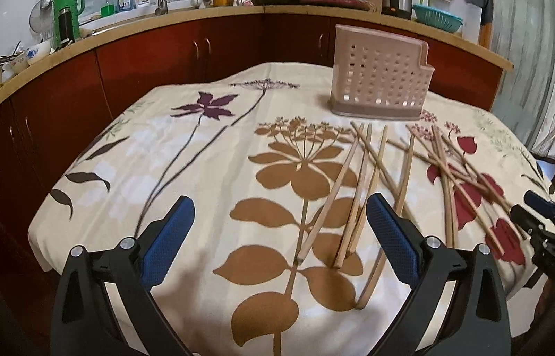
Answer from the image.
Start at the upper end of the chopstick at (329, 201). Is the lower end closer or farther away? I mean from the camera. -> closer
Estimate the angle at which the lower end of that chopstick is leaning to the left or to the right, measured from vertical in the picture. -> left by 25 deg
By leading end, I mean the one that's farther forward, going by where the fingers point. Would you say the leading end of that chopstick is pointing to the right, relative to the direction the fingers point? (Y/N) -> Y
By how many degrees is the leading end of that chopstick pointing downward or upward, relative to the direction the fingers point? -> up by 20 deg
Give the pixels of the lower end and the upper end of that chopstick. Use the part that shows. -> (297, 263) and (357, 136)
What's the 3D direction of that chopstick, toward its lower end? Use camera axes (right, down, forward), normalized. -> [-0.49, 0.62, -0.61]
